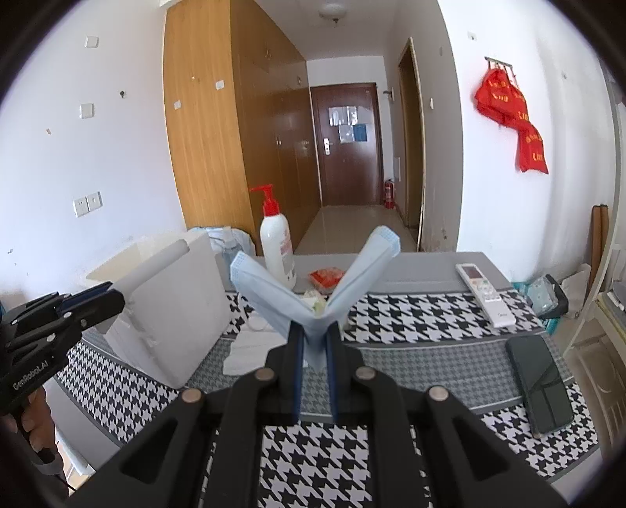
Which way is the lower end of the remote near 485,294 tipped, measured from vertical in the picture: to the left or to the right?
to the right

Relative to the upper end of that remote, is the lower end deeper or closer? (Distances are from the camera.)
closer

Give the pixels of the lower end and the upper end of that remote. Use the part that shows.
508,330 and 460,260

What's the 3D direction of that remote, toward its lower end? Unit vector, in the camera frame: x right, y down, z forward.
[-0.15, 0.43, -0.89]

